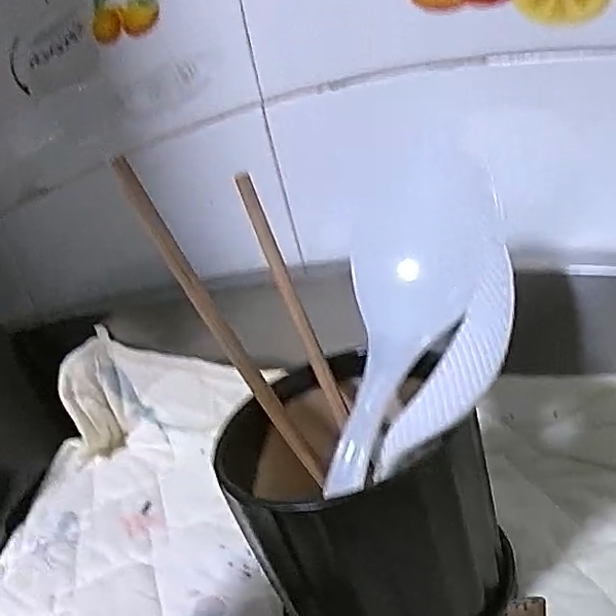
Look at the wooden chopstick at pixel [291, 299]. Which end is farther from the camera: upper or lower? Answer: the upper end
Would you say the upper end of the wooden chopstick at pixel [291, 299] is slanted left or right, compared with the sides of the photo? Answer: left
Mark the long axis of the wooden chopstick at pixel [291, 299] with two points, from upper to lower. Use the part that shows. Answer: [240, 172] and [346, 426]
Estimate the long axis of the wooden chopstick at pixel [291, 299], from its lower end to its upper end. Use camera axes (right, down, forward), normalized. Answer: x=-0.38, y=-0.85, z=0.37
